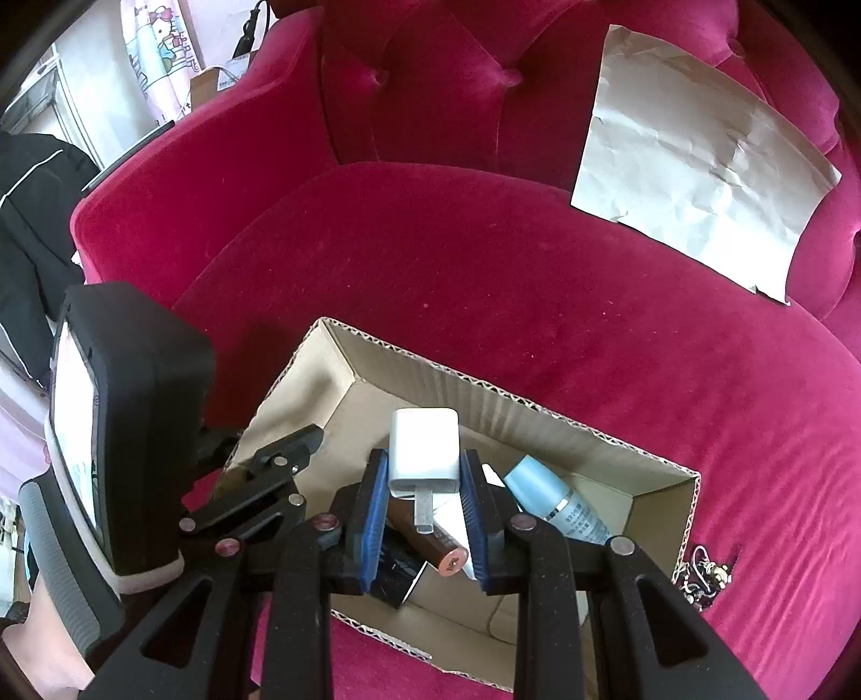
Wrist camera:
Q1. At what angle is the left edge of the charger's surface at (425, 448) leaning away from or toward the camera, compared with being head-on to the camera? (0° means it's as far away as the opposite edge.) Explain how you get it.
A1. Normal (right, down, forward): (-0.02, -0.65, -0.76)
Result: 2° away from the camera

